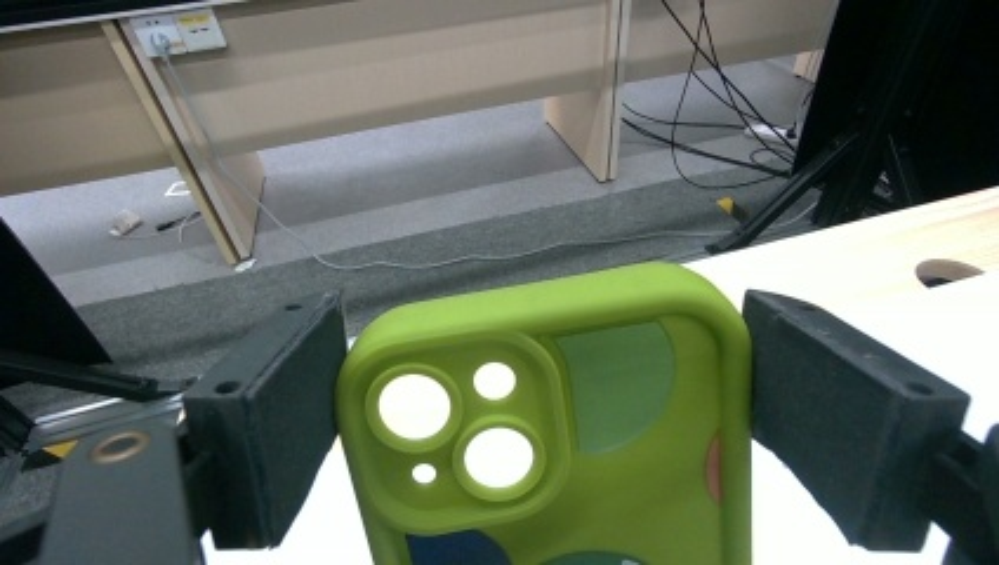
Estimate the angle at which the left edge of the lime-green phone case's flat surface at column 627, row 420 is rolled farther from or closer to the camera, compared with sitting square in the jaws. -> Closer to the camera by 2°
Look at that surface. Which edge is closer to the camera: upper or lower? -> The upper edge
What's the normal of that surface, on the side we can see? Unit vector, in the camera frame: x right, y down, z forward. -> (0.03, 0.21, -0.98)
